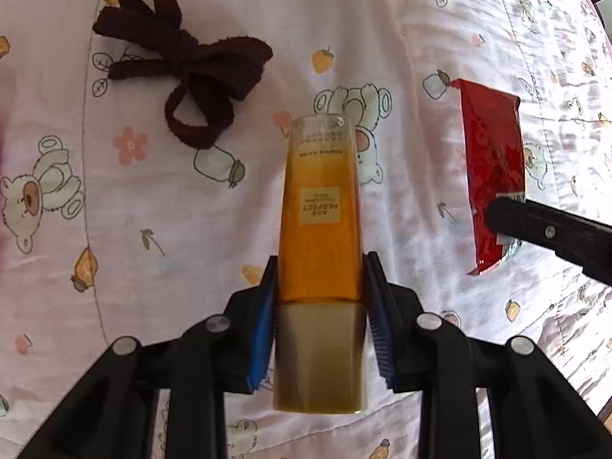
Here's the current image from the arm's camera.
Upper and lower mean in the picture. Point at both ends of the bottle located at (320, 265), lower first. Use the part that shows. (321, 413) and (320, 114)
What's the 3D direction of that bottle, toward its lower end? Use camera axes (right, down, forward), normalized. (-0.02, 0.94, -0.34)
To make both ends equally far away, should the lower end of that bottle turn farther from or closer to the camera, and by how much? Turn it 17° farther from the camera
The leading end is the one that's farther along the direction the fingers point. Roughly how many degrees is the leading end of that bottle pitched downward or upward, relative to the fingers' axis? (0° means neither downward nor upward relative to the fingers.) 47° upward
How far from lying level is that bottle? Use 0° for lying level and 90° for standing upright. 20°
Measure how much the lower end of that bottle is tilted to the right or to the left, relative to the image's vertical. 0°
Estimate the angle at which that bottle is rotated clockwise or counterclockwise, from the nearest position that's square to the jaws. 0°
